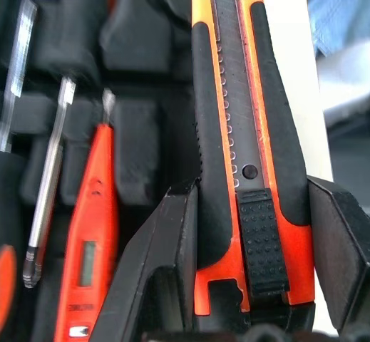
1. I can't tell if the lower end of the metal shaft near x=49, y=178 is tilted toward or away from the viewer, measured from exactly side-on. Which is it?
Toward
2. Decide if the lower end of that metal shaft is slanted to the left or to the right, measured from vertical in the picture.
Left
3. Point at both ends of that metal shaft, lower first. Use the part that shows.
x=29, y=287 and x=68, y=77
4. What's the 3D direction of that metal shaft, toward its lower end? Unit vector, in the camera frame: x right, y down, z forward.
x=-0.06, y=0.97, z=-0.25
